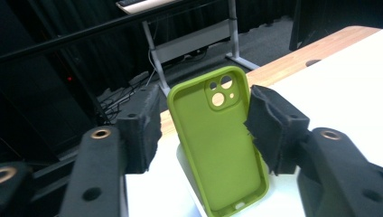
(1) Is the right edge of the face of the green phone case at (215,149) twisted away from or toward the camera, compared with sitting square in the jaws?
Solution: Away from the camera.
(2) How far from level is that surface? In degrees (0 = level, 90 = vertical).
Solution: 71°.
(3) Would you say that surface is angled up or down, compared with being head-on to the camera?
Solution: Down.
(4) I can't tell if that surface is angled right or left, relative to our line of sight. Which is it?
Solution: Right.
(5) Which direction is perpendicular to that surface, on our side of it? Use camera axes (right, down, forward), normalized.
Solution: (0.31, 0.21, -0.93)
